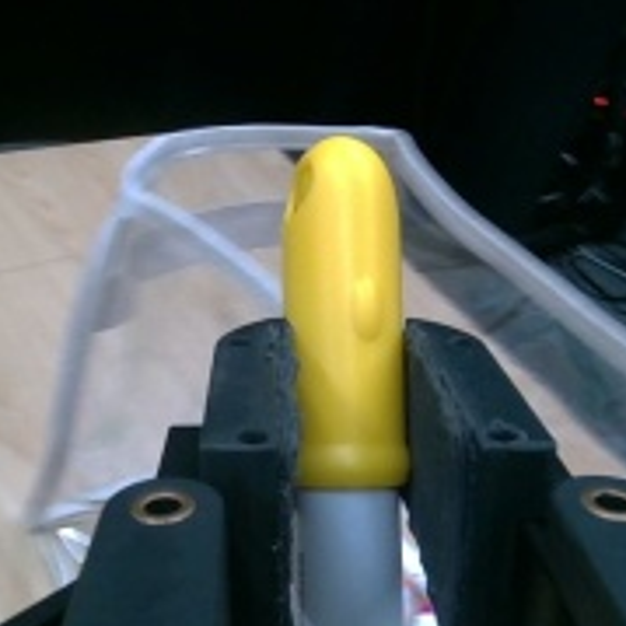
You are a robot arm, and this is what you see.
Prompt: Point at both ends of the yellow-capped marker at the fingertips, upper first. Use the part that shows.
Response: 335,138 and 361,489

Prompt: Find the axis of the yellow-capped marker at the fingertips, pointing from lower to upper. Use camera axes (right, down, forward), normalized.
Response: [-0.06, -0.95, 0.32]

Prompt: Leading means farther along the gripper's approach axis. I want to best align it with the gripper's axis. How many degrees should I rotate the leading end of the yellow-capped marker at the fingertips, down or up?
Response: Turn it down by 56 deg

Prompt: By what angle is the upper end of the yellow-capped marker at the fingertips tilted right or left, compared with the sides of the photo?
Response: Left by 4 deg

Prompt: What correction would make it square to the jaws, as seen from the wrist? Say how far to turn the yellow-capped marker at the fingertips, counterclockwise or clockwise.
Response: Turn it clockwise by 3 deg

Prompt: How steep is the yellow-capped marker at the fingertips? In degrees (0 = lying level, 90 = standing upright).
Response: 31 deg

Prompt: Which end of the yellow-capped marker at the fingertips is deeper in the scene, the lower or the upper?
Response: Upper

